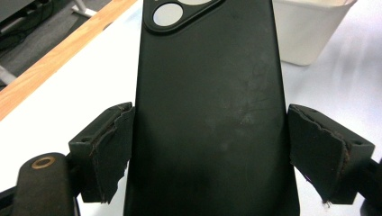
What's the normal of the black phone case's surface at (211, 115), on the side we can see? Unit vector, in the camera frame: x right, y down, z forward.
(-0.10, -0.26, -0.96)
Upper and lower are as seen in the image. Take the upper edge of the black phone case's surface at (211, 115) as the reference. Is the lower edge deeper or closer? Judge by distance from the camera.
closer
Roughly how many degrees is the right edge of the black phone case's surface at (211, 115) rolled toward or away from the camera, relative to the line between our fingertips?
toward by 6 degrees
